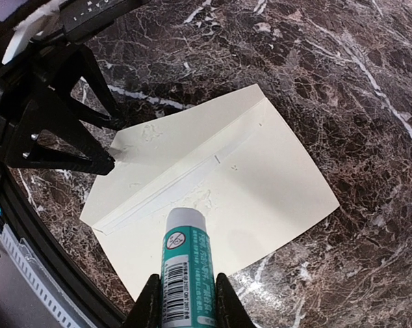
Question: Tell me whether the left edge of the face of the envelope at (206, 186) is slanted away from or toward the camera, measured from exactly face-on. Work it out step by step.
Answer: Normal (right, down, forward): x=-0.24, y=-0.04, z=-0.97
Result: away

